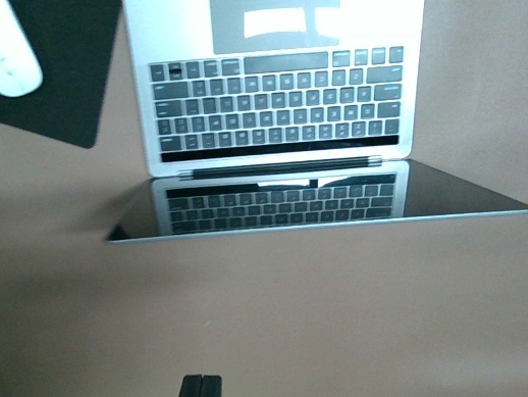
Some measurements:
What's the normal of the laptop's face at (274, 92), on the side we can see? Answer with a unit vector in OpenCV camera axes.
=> x=0.12, y=0.23, z=-0.97
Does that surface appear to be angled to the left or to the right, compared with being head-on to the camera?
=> To the right
